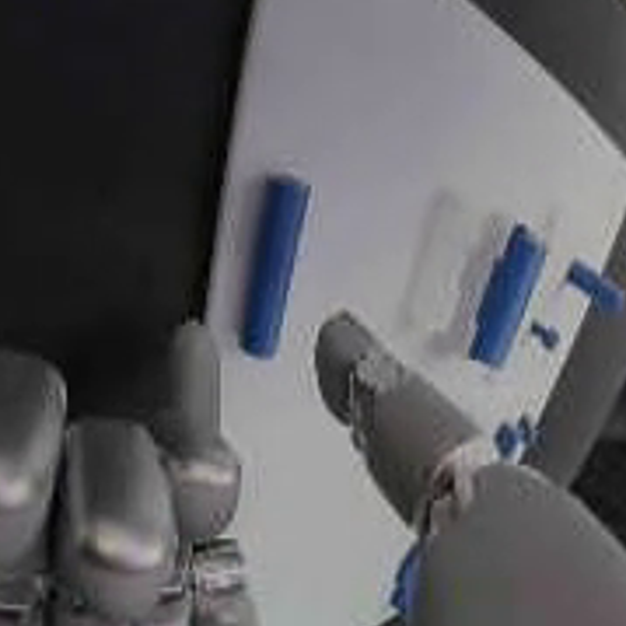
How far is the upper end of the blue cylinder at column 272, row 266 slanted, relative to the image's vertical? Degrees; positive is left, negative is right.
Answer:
-10
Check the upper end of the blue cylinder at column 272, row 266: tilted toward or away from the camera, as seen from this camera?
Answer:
toward
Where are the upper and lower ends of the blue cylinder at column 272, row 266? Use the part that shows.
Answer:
column 289, row 175 and column 256, row 356
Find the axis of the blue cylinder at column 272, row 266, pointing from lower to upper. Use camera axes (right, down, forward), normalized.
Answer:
x=0.25, y=-0.91, z=-0.32
